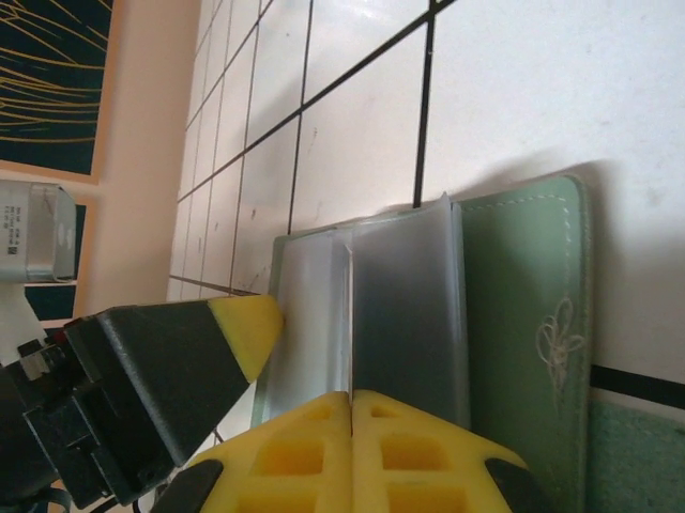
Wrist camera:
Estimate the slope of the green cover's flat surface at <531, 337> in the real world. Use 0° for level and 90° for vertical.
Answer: 1°
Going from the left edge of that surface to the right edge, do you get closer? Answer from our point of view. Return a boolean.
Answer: true
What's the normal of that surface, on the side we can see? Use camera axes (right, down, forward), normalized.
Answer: [-0.86, -0.10, -0.51]
